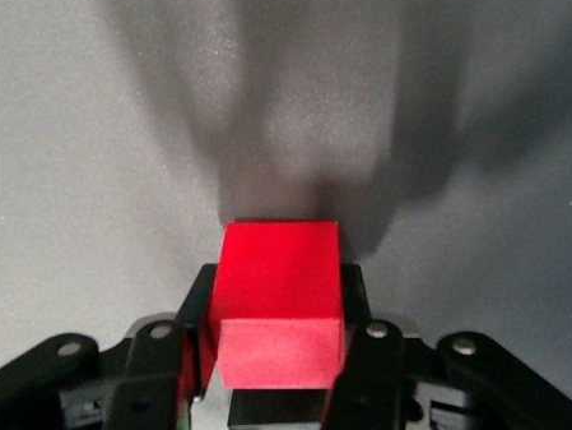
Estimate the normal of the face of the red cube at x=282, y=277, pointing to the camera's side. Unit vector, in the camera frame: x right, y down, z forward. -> [-0.01, -0.69, -0.72]
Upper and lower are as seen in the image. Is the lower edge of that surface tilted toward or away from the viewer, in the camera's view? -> Toward the viewer
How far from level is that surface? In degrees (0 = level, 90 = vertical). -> 87 degrees
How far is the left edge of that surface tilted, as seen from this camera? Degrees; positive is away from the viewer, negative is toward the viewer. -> 1
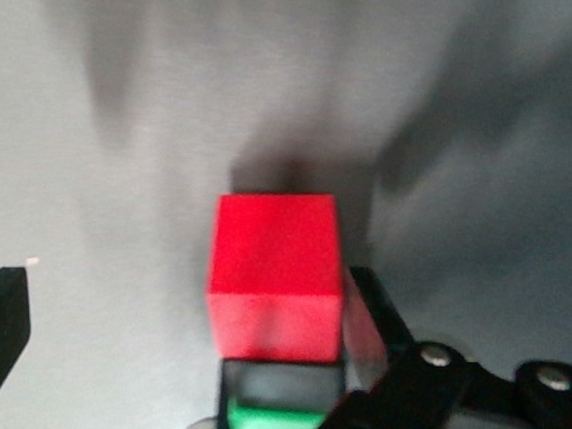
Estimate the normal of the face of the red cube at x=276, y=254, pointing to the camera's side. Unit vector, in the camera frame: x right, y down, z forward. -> [-0.04, -0.64, -0.77]
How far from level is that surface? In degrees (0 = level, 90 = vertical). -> 84 degrees
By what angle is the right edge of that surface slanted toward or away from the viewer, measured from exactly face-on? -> 4 degrees toward the viewer
